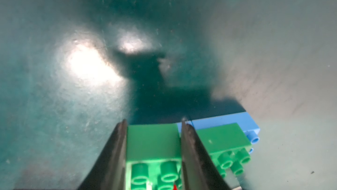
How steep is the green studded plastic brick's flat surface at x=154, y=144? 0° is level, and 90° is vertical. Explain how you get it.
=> Normal (right, down, forward): x=0.17, y=-0.64, z=-0.75
Up: x=0.27, y=0.69, z=-0.67
Result: 84 deg
